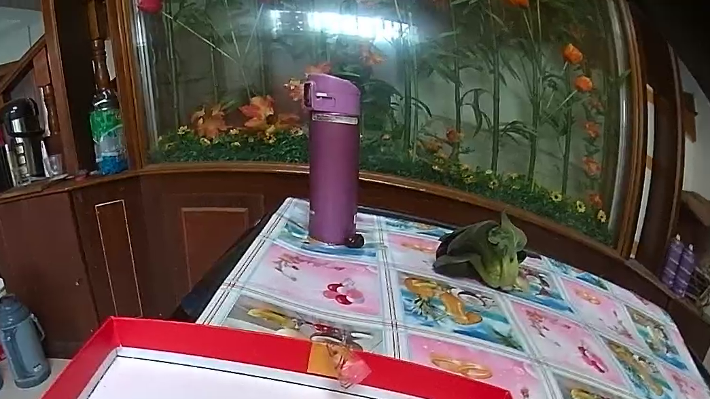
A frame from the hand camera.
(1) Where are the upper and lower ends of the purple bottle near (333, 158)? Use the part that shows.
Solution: (329, 74) and (332, 244)
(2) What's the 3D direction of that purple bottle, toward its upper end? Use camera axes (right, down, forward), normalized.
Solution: [0.08, -0.98, -0.20]
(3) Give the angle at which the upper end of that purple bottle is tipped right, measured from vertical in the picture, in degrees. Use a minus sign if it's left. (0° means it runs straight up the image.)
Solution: -1
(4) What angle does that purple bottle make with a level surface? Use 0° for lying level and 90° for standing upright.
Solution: 85 deg
